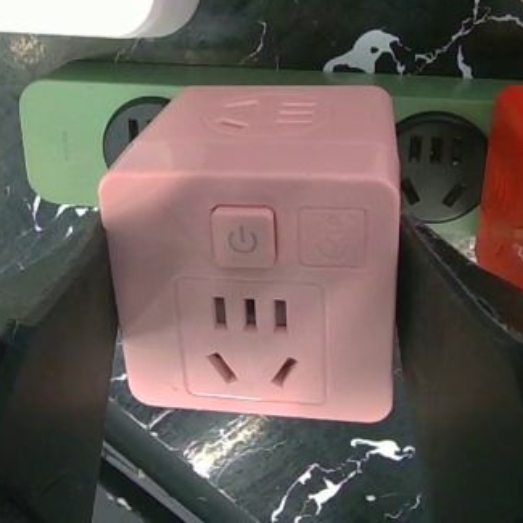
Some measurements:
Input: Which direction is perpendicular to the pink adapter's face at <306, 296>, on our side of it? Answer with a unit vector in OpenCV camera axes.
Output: [-0.12, 0.51, -0.85]
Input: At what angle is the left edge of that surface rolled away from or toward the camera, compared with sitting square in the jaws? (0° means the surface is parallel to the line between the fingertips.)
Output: 7 degrees away
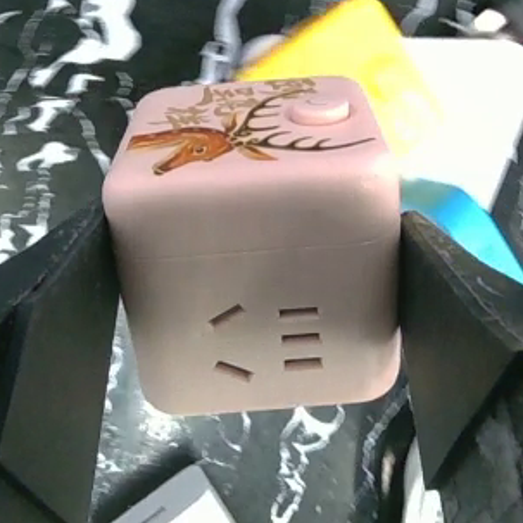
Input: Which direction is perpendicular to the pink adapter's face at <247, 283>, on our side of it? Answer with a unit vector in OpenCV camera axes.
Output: [0.02, 0.56, -0.83]
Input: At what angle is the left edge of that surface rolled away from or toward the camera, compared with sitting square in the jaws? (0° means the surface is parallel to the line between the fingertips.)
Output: 2 degrees toward
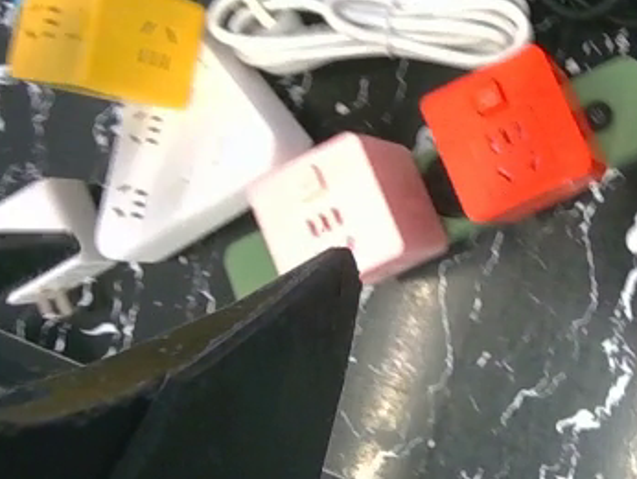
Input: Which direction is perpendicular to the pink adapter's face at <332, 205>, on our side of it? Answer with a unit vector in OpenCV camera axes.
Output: [-0.49, 0.01, -0.87]
